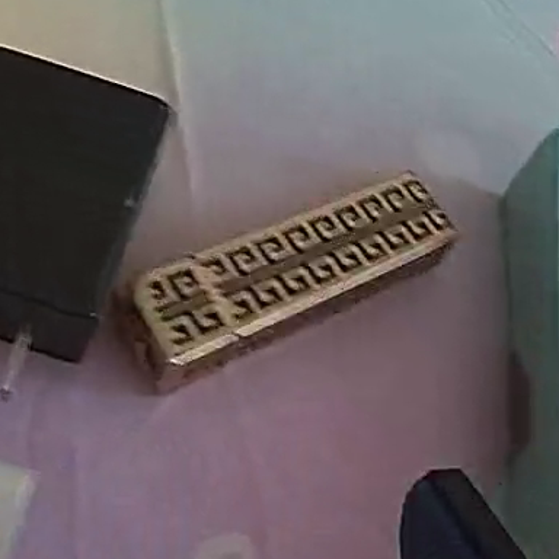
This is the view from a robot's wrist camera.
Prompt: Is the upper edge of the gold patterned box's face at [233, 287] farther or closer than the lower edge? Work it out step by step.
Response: Normal (right, down, forward): [0.35, -0.48, -0.81]
Result: Farther

